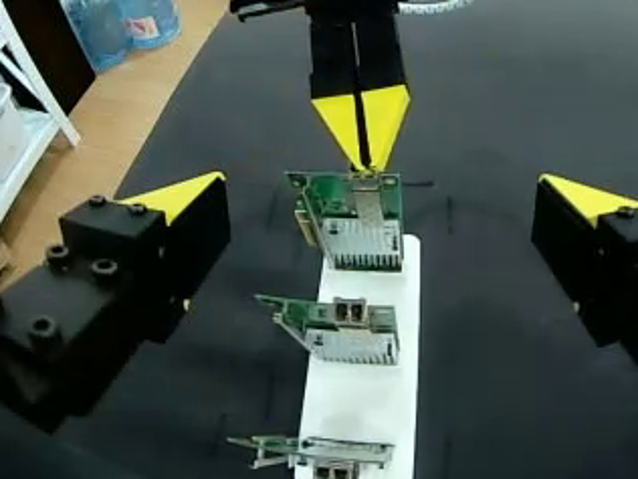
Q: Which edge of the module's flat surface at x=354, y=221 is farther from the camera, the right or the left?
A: Left
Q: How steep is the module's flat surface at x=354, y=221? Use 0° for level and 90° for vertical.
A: 87°
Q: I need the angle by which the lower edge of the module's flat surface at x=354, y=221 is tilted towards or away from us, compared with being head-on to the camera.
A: 60° away
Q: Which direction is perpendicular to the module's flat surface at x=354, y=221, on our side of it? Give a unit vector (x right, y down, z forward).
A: x=-0.17, y=0.88, z=-0.45
